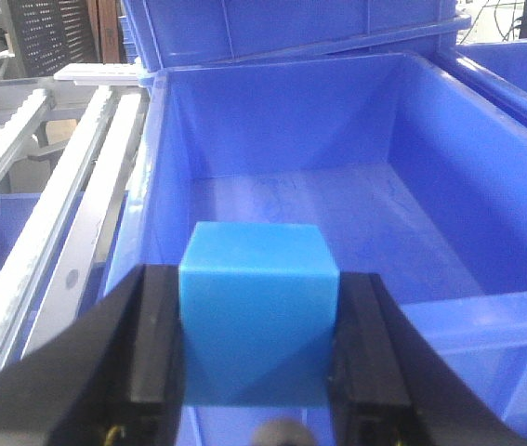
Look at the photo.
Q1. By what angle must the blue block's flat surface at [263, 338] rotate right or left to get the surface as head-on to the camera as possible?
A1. turn it 4° left

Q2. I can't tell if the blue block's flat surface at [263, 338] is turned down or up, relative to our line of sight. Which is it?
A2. down

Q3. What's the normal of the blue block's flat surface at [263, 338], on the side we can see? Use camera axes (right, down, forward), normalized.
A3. (0.06, 0.40, -0.92)

